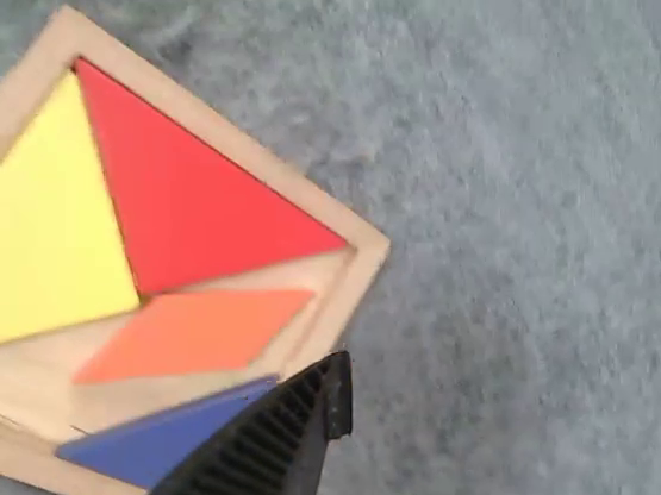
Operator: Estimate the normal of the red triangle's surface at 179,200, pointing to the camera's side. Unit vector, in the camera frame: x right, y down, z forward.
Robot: x=0.30, y=0.02, z=-0.95
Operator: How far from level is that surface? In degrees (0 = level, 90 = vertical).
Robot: 3 deg.
